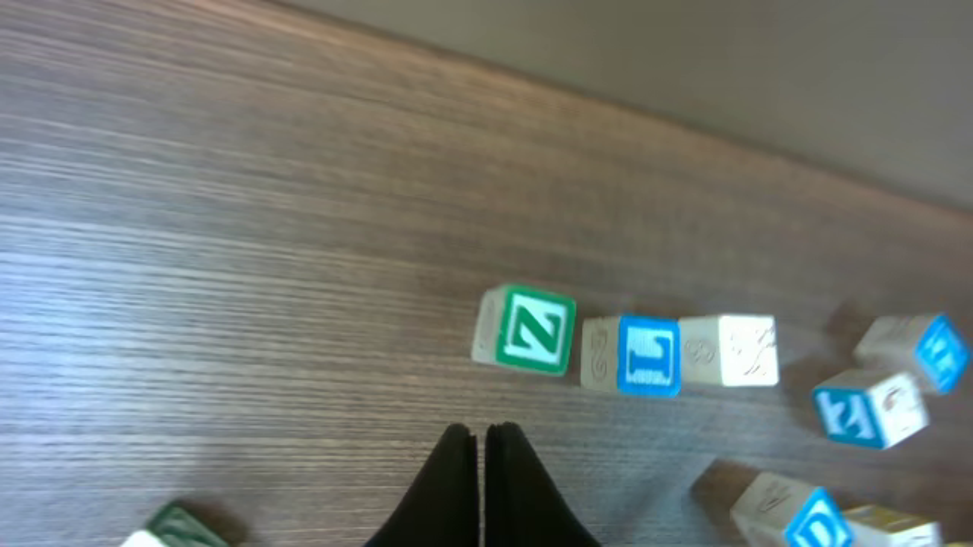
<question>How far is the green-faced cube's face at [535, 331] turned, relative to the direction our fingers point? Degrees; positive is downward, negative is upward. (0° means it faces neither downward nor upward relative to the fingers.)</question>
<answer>-38</answer>
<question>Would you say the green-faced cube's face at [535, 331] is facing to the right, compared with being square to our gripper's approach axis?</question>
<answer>Yes.</answer>
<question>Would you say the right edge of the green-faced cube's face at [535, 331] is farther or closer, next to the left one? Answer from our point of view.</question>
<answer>Farther.</answer>
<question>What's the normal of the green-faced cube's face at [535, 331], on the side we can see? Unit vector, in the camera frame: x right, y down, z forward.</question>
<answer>(0.20, -0.20, -0.96)</answer>
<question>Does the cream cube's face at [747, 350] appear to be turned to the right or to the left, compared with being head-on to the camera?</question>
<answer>Right.</answer>
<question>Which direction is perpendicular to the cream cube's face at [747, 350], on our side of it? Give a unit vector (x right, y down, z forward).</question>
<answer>(0.21, -0.19, -0.96)</answer>
